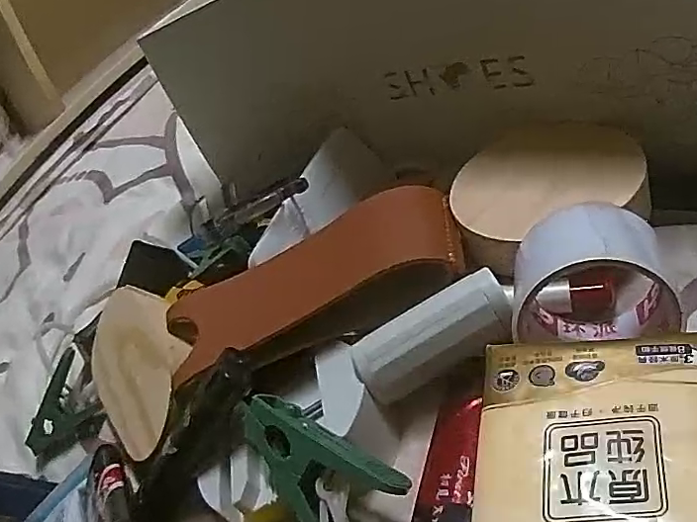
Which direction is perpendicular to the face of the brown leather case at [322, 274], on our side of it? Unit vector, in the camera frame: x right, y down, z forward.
(-0.44, -0.71, -0.55)
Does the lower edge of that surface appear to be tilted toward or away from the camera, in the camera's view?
Toward.
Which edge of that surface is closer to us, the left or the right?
Right.
